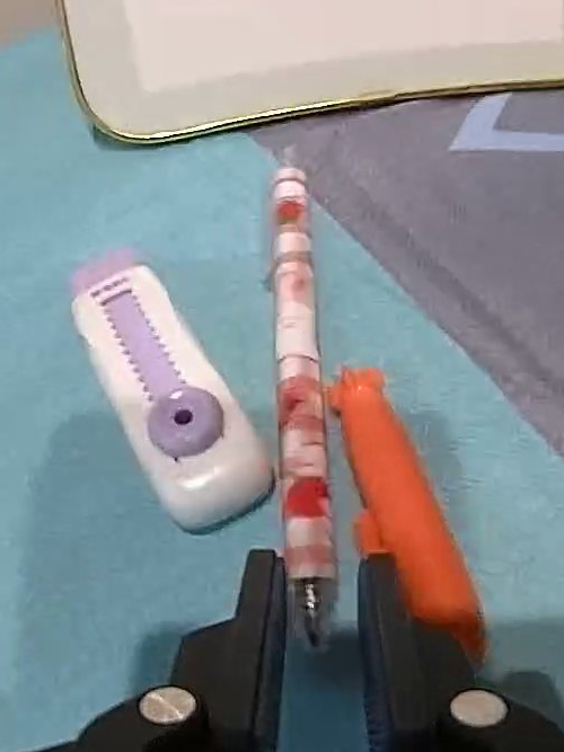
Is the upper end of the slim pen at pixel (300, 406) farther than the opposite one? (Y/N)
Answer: Y
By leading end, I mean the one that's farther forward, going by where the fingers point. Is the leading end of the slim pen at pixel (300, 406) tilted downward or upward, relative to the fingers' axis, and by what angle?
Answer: up by 41°
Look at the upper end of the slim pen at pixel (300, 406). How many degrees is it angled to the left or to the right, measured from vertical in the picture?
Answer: left by 4°
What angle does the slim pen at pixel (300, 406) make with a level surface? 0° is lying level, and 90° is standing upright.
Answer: 1°
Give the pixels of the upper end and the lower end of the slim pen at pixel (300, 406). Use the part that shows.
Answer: (285, 166) and (318, 645)
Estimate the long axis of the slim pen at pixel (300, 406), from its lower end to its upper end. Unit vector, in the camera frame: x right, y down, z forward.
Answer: (-0.04, -0.81, 0.58)
